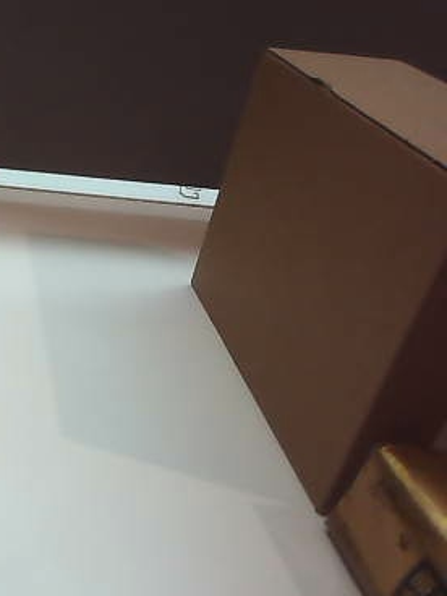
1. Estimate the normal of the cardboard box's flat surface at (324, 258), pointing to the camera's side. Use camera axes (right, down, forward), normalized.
[-0.92, -0.09, -0.38]
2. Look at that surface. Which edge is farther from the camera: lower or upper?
upper
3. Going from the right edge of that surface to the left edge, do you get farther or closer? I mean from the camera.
farther
